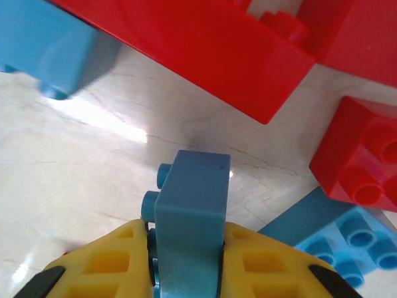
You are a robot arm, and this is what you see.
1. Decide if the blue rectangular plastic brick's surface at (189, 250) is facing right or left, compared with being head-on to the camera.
Left.
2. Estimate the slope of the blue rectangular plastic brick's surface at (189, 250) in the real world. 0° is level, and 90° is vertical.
5 degrees.
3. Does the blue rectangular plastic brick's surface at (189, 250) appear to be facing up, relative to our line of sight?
No.
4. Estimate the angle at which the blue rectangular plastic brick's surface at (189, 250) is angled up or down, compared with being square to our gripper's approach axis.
1 degree down.
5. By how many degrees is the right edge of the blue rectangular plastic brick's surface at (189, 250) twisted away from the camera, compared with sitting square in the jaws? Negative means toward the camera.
-10
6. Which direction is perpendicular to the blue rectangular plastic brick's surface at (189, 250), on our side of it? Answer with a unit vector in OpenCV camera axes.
(-0.12, 0.48, -0.87)
